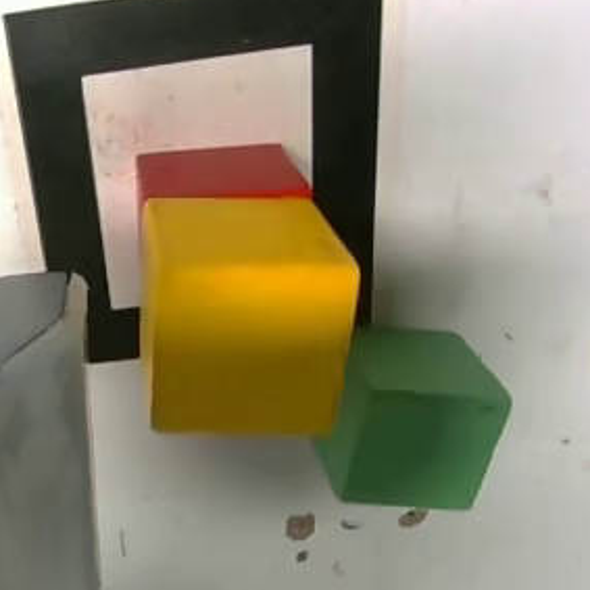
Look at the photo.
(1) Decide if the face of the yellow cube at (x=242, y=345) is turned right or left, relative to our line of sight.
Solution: right
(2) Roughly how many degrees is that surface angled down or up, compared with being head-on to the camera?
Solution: 29 degrees down
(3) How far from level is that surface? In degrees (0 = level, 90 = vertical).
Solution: 0 degrees
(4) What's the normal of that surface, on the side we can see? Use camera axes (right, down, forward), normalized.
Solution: [0.22, 0.42, -0.88]
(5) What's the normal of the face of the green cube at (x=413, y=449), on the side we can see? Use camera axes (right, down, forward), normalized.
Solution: [0.20, 0.40, -0.89]
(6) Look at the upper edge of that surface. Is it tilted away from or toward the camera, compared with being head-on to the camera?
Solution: toward
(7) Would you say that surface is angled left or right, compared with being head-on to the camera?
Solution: right
